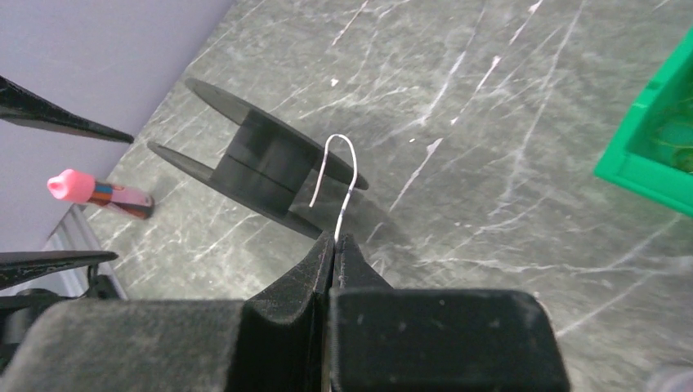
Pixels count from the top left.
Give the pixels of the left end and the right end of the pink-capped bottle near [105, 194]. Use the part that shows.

[48, 179] and [154, 207]

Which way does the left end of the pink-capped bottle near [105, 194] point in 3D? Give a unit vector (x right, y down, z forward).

x=-0.47, y=-0.27, z=-0.84

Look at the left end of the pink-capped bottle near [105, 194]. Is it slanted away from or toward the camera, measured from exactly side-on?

Toward

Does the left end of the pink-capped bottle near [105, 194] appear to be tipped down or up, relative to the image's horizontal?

Up

